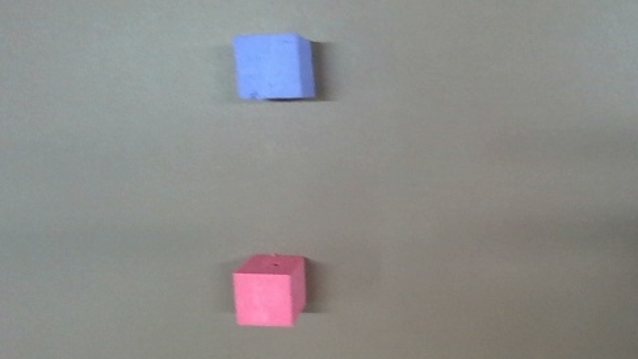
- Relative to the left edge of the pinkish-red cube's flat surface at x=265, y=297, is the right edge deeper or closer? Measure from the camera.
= Closer
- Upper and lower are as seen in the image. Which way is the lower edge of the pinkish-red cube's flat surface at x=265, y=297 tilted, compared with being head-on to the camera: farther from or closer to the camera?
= Farther from the camera
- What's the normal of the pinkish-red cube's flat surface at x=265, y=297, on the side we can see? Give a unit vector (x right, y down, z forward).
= (-0.23, 0.17, -0.96)
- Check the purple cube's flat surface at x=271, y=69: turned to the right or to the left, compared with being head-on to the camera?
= To the left
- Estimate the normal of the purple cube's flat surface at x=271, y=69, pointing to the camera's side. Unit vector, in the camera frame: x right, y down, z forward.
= (-0.19, 0.18, -0.96)
